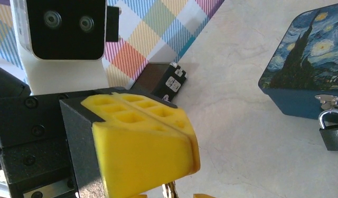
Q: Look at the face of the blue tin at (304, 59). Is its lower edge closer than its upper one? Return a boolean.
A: true
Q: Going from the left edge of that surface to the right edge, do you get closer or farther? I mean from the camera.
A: closer
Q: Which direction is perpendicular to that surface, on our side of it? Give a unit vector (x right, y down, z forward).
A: (-0.71, -0.54, -0.46)
